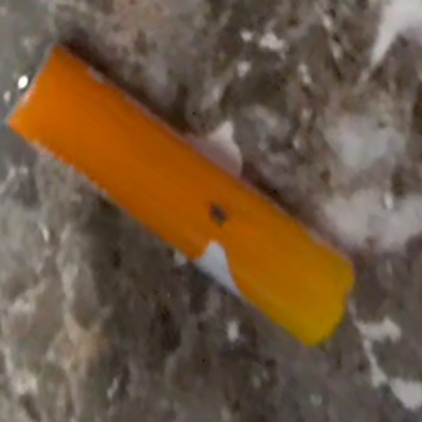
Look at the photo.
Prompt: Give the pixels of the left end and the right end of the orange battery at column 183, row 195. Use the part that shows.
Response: column 33, row 81 and column 342, row 316

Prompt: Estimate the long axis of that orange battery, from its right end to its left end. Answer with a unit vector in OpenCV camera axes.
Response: (-0.82, -0.54, -0.19)

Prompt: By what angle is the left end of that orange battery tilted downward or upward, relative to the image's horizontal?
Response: Upward by 37°

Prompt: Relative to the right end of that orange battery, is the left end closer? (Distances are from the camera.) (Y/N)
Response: Y

